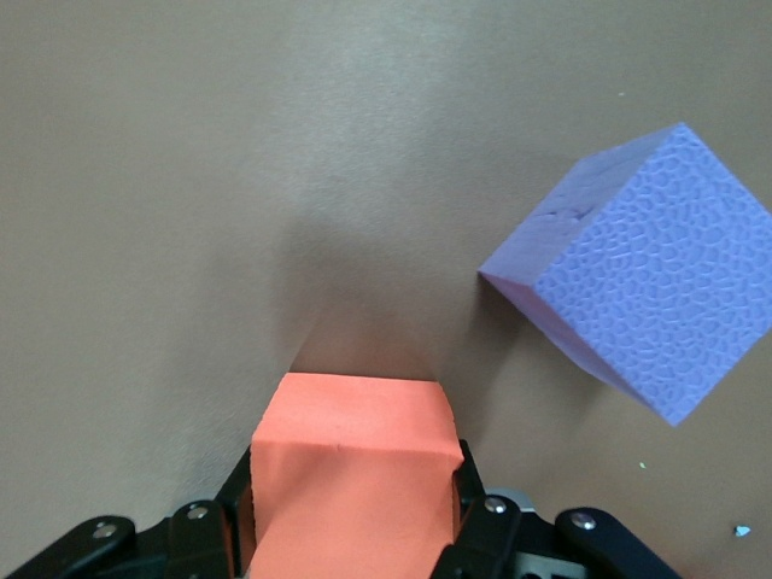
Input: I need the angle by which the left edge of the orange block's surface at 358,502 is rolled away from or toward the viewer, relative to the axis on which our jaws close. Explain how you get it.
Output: Normal (right, down, forward): x=0.02, y=0.15, z=-0.99
Line between the fingertips: x=1.00, y=-0.01, z=0.00
Result: Toward by 1°.
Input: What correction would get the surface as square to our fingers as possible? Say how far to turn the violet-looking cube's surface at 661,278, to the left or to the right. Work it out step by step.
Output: Normal (right, down, forward): x=0.01, y=0.12, z=-0.99
Fingers: x=0.00, y=-0.11, z=0.99
Result: 0°.
